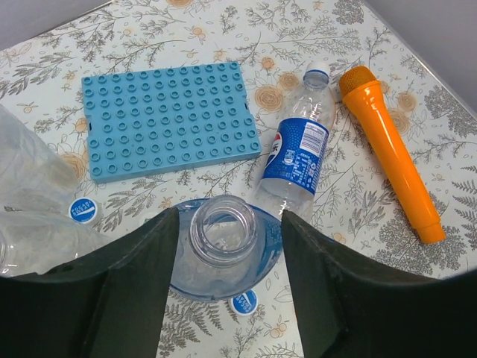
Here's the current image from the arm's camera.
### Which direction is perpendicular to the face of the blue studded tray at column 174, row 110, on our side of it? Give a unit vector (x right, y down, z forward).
(0.16, -0.29, -0.94)

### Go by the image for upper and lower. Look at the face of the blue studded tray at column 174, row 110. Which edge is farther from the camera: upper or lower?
The upper edge.

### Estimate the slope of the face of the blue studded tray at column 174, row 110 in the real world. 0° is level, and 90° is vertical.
0 degrees.

